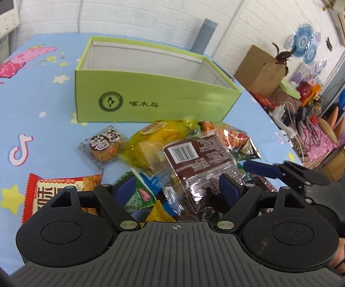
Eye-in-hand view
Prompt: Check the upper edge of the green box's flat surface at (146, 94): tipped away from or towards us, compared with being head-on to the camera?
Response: towards us

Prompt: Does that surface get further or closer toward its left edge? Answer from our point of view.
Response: closer

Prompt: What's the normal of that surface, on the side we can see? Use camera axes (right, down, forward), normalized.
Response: (0.30, 0.78, -0.55)

